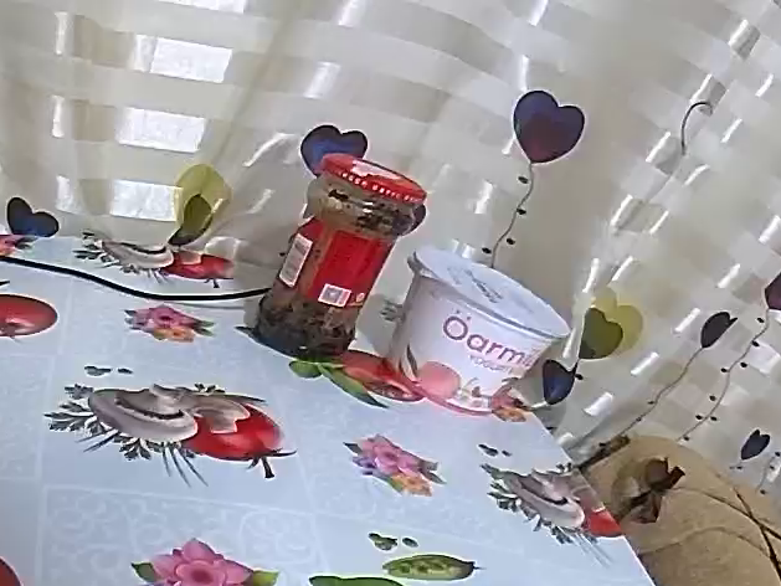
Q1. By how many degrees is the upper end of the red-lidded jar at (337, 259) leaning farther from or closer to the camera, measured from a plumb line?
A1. 0 deg.

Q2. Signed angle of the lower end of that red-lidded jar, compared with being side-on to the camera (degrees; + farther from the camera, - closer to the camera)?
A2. 15

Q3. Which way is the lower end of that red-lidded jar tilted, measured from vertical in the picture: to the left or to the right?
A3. Left.

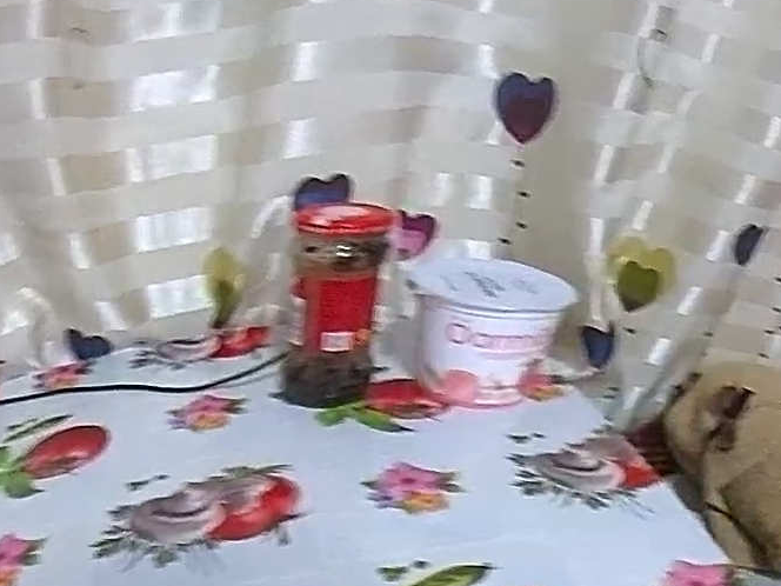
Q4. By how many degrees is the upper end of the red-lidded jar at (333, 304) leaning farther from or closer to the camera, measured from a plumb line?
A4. 2 deg closer.

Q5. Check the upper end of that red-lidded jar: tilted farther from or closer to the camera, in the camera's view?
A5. Closer.

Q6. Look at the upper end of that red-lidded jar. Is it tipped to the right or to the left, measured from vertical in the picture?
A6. Right.

